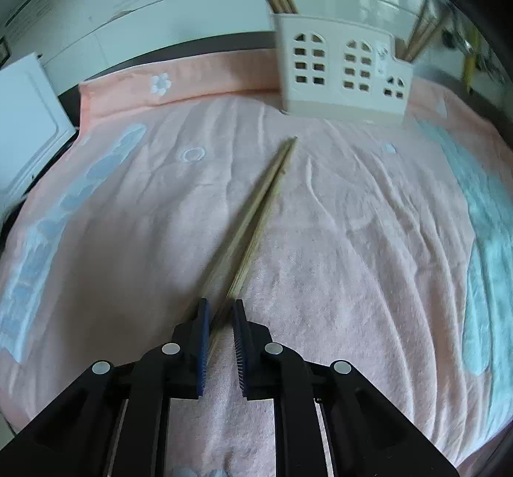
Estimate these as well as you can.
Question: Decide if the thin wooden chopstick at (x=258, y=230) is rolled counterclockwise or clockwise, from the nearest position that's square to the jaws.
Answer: clockwise

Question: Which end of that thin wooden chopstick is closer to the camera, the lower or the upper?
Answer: the lower end

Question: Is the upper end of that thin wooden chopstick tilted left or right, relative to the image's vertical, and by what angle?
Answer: right by 22 degrees

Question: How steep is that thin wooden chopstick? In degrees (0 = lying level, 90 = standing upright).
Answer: 1 degree

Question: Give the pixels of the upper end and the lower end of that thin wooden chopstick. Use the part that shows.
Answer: (x=293, y=136) and (x=219, y=324)

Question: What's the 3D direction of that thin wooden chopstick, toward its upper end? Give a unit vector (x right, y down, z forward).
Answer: (0.31, -0.78, 0.54)

